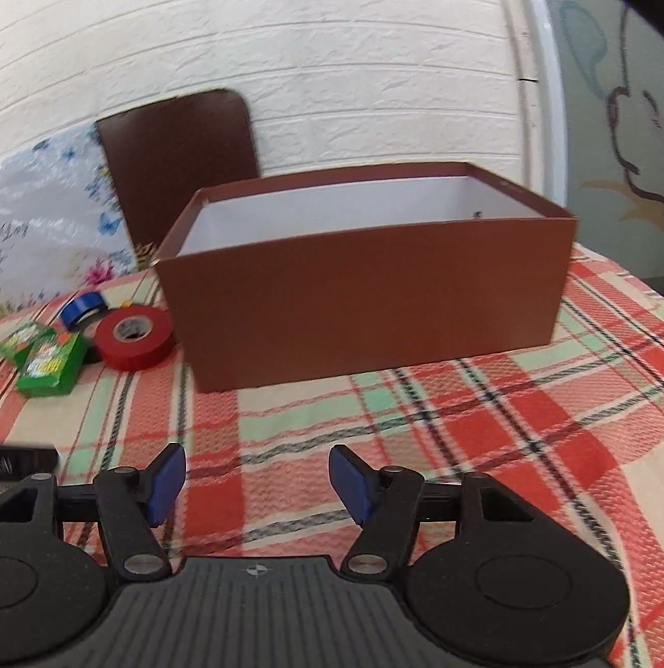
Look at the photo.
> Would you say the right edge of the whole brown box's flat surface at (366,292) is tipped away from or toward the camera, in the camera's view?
Away from the camera.
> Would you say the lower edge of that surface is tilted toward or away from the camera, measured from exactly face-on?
Away from the camera.
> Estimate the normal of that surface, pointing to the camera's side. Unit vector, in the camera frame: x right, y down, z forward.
[0.14, 0.59, -0.79]
